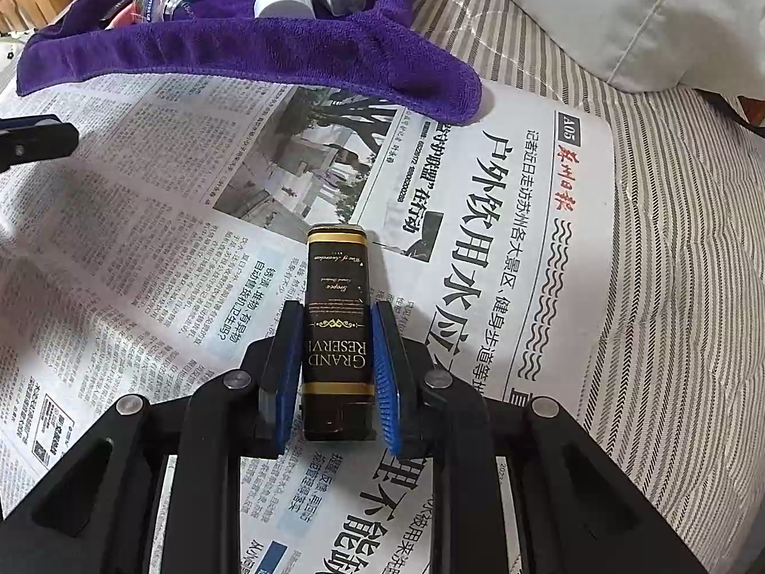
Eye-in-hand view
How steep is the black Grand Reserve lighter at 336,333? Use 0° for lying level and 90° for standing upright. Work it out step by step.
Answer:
Ends: lower 337,441; upper 335,224
Axis, upper to lower (right, down, forward): x=0.06, y=0.94, z=-0.35
Up: x=0.05, y=-0.30, z=-0.95
Result: 3 deg
